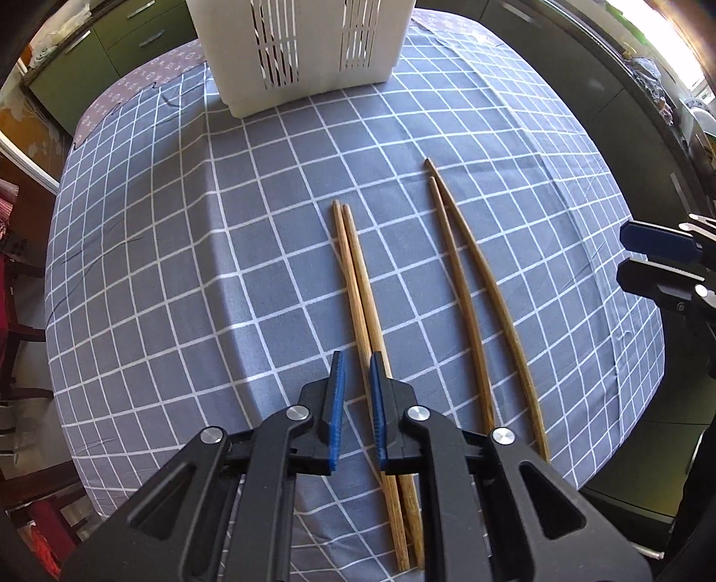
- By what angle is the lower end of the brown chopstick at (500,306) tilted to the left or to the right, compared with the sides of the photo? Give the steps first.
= Ends: lower (545,462); upper (424,160)
Result: 22° to the right.
